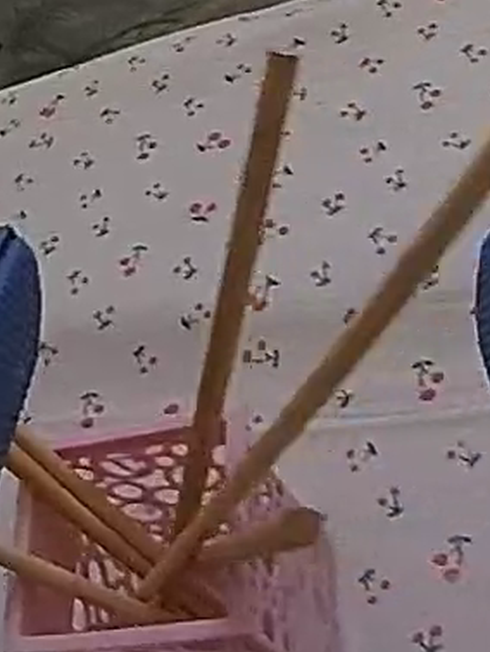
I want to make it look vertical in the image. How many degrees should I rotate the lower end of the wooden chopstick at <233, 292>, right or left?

Turn it 12 degrees right.

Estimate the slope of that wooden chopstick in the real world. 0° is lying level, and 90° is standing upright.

49 degrees.

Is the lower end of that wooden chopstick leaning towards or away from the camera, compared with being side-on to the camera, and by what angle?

29 degrees away.

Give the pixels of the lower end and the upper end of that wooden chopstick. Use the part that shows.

<181, 533> and <284, 50>

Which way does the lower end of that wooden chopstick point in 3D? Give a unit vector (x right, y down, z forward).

(-0.19, 0.86, 0.48)

